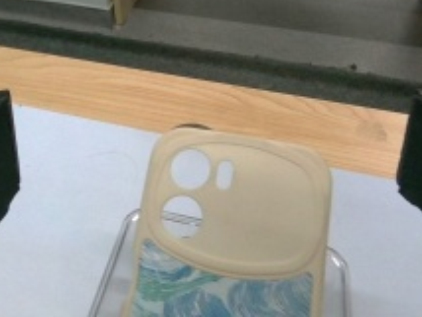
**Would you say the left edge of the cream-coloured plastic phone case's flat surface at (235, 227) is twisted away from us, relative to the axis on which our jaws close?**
Yes

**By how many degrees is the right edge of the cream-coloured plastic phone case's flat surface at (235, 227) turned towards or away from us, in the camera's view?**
0 degrees

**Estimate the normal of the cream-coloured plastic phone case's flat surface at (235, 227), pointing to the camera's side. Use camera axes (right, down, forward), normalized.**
[-0.05, -0.13, -0.99]

